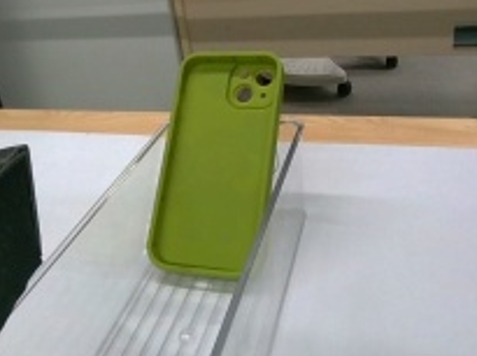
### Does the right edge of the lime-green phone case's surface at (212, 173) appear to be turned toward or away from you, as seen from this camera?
Toward me.

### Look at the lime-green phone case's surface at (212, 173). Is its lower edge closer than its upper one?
Yes.

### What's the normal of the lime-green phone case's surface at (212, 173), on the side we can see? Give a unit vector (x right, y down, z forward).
(-0.25, -0.28, -0.93)

